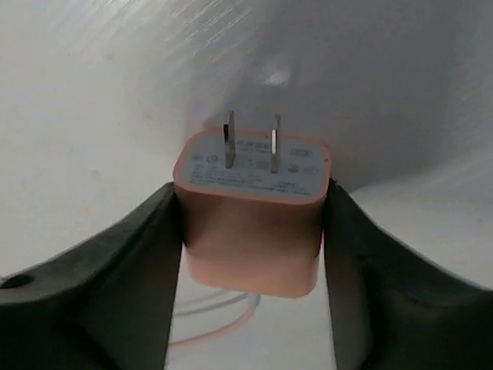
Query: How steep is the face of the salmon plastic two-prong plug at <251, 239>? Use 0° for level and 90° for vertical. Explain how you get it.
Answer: Normal (right, down, forward): x=-0.21, y=0.63, z=-0.75
Up: x=-0.20, y=0.68, z=-0.70
Result: 4°
